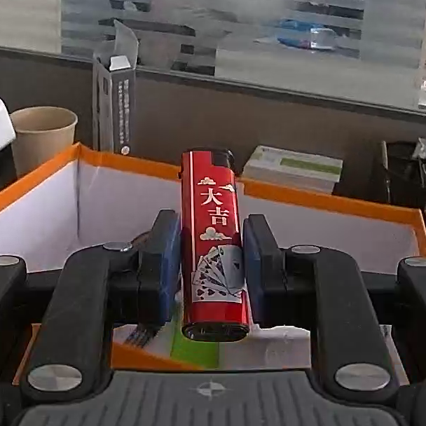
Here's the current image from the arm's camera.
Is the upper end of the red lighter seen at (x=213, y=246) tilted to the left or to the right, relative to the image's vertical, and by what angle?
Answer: 3° left
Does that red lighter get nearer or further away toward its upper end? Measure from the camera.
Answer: Further away
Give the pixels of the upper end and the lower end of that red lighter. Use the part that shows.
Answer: (x=208, y=149) and (x=217, y=342)
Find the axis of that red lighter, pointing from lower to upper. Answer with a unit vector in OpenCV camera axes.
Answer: (-0.04, -0.85, 0.53)
